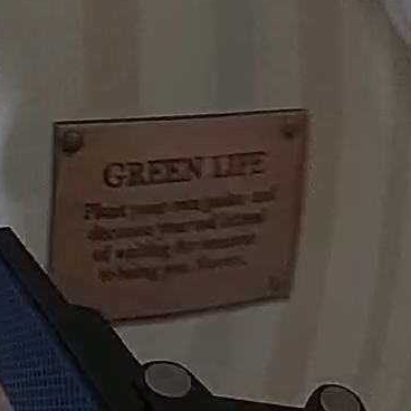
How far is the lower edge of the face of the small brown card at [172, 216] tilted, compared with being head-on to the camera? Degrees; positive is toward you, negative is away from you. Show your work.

Normal (right, down, forward): x=0.50, y=0.19, z=-0.85
Result: -13

